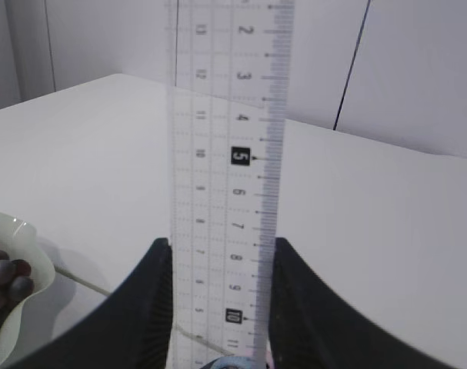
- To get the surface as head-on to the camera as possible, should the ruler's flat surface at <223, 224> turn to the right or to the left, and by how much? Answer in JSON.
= {"turn": "right", "degrees": 10}
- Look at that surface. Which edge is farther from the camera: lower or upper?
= the lower edge
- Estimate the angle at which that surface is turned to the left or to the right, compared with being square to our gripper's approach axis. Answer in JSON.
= {"direction": "left", "degrees": 11}
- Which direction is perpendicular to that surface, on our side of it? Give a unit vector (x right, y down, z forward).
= x=-0.13, y=0.32, z=-0.94
